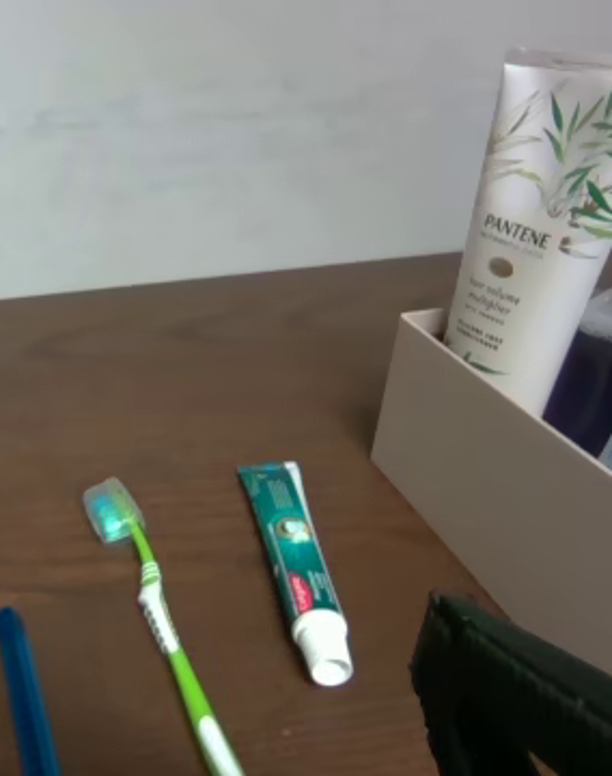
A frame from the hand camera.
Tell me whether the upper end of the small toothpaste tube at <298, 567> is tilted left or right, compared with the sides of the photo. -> left
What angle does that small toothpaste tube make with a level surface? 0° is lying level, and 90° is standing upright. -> 0°
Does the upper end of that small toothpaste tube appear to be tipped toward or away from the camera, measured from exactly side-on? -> away
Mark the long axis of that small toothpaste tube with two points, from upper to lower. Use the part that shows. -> <265, 460> and <335, 685>
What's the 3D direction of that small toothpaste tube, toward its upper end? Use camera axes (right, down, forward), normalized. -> [-0.23, -0.52, 0.82]
